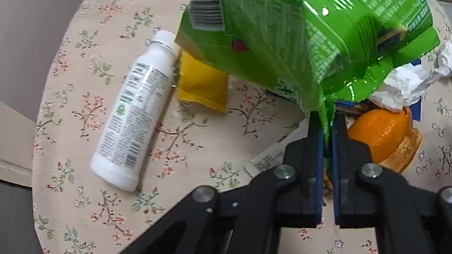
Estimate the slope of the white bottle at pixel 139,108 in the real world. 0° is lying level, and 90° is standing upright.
2 deg
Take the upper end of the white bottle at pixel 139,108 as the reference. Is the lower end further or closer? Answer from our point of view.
closer
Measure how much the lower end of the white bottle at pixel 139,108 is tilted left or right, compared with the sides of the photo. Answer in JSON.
{"direction": "left", "degrees": 20}
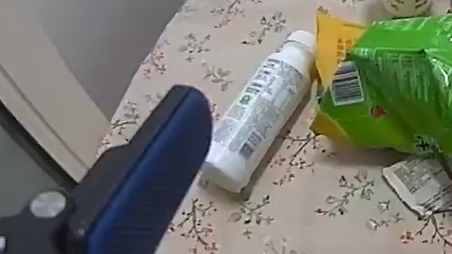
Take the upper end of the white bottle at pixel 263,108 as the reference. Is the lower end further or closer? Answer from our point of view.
closer
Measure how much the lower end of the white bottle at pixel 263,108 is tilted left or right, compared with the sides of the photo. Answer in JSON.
{"direction": "left", "degrees": 33}
